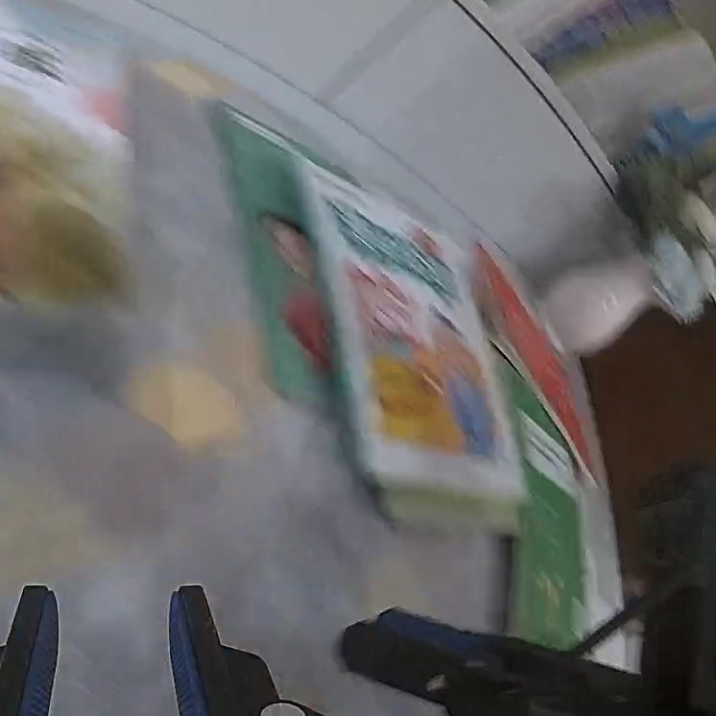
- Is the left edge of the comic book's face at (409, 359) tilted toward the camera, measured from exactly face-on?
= Yes
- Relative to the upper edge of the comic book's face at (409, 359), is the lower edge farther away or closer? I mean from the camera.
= Closer
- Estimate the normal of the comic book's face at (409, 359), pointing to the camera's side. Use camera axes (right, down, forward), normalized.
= x=0.70, y=-0.44, z=-0.56
